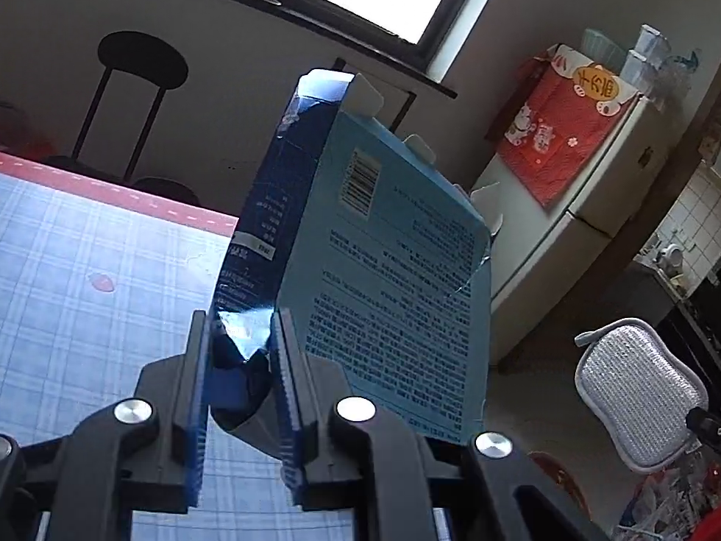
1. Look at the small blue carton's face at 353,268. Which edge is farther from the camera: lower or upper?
Upper
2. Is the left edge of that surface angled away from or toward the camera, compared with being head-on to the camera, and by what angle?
Toward by 40 degrees
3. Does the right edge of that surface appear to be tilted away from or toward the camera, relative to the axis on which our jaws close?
Away
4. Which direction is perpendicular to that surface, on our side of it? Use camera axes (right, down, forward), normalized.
(0.61, -0.33, -0.72)
